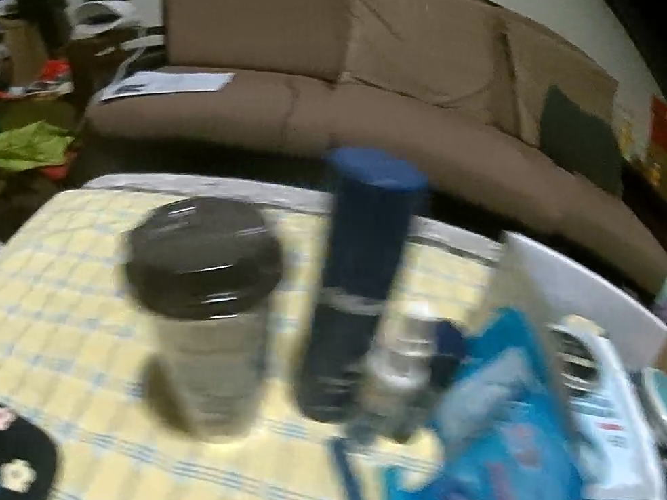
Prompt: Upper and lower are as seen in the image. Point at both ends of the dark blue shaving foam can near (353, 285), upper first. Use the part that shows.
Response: (383, 151) and (308, 416)

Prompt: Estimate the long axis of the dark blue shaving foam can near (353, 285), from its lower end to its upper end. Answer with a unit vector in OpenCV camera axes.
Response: x=0.22, y=-0.84, z=-0.50

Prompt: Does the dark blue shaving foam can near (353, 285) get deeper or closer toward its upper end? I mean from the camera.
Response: closer

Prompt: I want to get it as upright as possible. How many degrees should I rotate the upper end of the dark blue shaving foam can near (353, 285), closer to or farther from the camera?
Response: turn it closer to the camera by 2°

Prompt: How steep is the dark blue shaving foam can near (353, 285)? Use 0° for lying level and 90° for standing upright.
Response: 87°

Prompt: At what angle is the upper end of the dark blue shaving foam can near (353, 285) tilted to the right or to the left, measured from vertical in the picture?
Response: right by 16°

